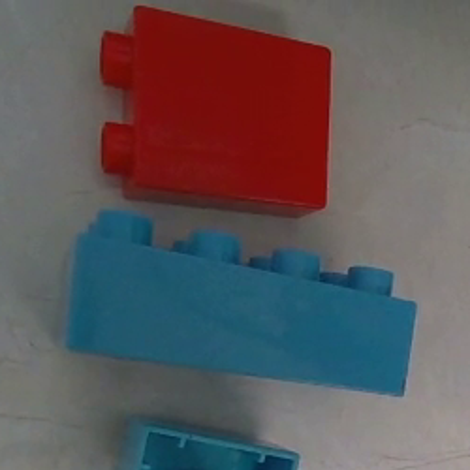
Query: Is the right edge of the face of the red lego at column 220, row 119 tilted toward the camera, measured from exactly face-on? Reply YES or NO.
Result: NO
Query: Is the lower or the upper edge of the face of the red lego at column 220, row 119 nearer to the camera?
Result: lower
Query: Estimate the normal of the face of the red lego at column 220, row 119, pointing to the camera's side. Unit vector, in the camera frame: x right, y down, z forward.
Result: x=0.26, y=-0.11, z=-0.96
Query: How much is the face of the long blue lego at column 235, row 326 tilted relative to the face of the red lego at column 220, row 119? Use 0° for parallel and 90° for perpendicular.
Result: 1 deg
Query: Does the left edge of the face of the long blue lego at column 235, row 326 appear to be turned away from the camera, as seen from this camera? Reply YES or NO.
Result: NO
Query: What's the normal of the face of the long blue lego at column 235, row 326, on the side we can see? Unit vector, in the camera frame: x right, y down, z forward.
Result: x=0.27, y=-0.10, z=-0.96
